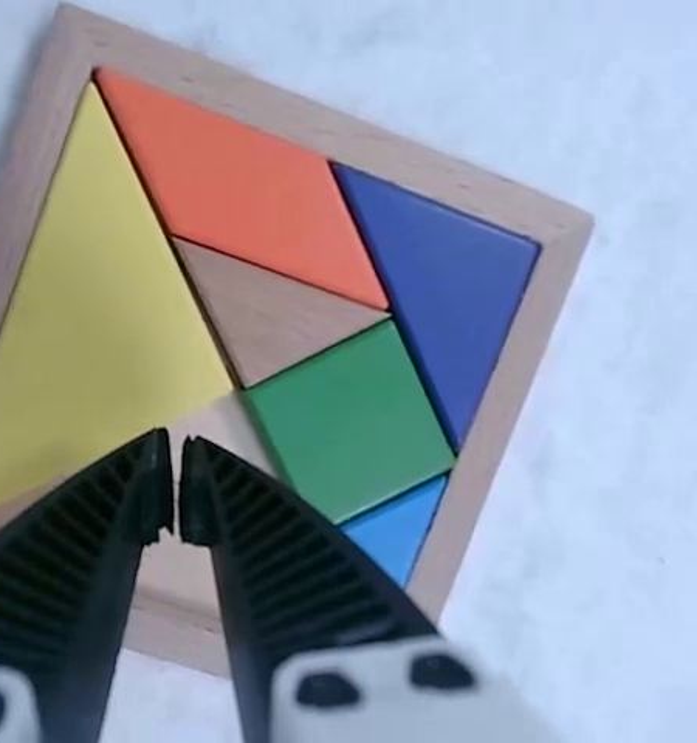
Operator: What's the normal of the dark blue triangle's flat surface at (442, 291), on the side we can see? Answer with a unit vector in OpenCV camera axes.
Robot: x=0.29, y=0.03, z=-0.96
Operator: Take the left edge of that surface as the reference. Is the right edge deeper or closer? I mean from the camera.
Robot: Deeper.
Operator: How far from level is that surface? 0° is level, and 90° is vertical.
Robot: 3°.
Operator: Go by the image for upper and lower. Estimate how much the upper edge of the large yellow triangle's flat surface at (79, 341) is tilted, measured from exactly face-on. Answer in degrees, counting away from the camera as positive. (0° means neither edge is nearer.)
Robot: -2
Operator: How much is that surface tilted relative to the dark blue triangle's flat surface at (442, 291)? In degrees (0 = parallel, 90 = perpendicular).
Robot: 4°.
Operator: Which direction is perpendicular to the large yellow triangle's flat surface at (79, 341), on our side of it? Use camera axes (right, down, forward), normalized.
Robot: x=0.24, y=0.08, z=-0.97
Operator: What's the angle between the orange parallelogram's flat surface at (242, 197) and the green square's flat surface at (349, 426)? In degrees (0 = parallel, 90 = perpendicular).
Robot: 1°.
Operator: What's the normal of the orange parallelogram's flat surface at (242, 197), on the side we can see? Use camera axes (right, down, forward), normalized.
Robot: x=0.26, y=0.04, z=-0.96
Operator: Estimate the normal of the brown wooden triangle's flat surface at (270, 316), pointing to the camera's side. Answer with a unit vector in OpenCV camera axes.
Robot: x=0.26, y=0.04, z=-0.96
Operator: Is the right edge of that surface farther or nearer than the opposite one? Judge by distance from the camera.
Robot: Farther.
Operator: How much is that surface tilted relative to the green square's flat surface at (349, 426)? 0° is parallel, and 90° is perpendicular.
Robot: 1°.
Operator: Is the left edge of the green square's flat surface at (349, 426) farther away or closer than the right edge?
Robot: Closer.
